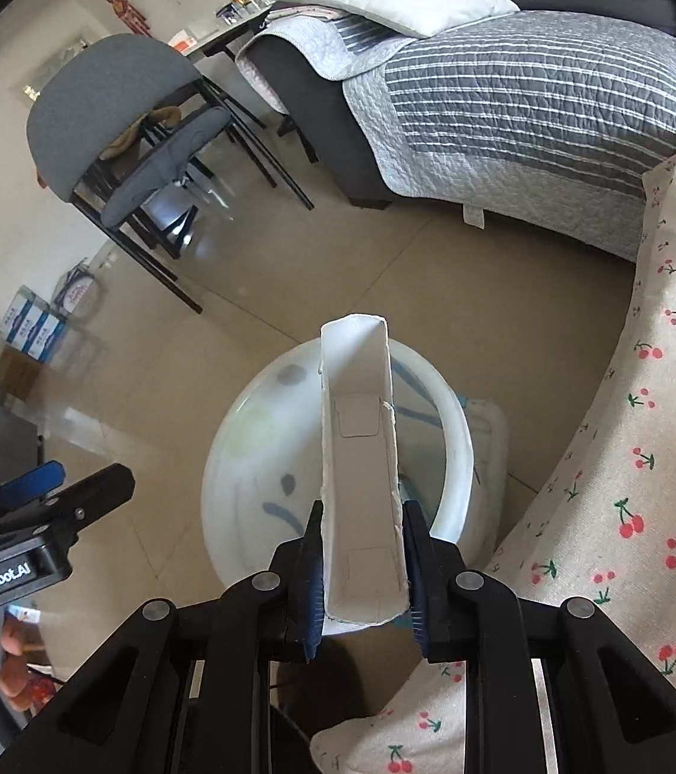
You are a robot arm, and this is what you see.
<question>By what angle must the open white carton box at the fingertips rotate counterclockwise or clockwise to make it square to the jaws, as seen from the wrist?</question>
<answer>turn it CW by 4 deg</answer>
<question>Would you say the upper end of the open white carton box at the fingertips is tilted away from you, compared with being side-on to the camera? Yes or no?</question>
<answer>yes</answer>
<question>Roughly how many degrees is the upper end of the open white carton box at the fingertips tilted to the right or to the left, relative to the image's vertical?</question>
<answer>left by 3 deg</answer>
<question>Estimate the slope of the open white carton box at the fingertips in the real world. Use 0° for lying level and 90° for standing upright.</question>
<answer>3 deg</answer>
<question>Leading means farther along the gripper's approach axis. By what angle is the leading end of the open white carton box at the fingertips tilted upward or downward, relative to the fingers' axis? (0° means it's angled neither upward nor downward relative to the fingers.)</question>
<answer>up by 52 deg</answer>
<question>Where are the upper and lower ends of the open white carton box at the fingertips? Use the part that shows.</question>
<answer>(352,314) and (369,626)</answer>
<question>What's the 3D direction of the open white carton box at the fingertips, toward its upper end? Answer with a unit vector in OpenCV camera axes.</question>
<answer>x=-0.02, y=-0.88, z=0.47</answer>
